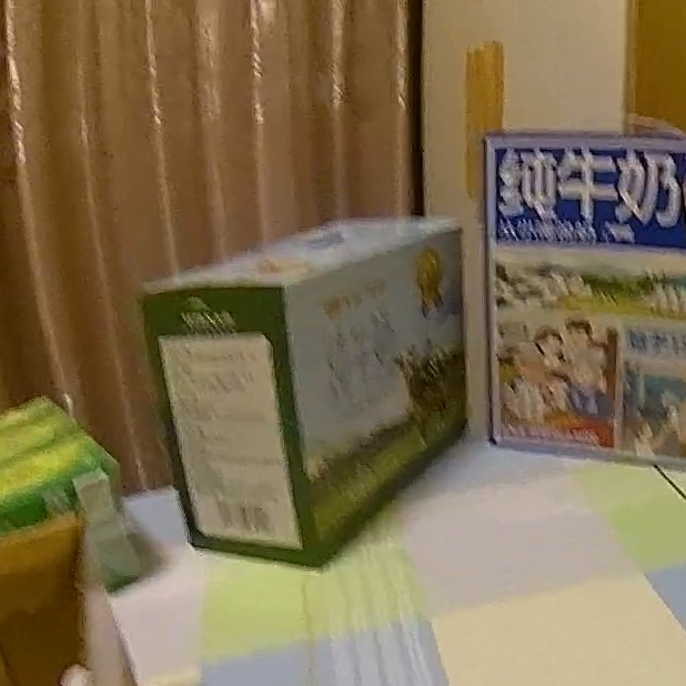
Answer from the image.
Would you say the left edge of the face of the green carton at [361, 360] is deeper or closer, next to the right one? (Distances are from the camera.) Closer.
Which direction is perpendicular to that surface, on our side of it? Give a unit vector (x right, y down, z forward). (0.85, 0.03, -0.52)
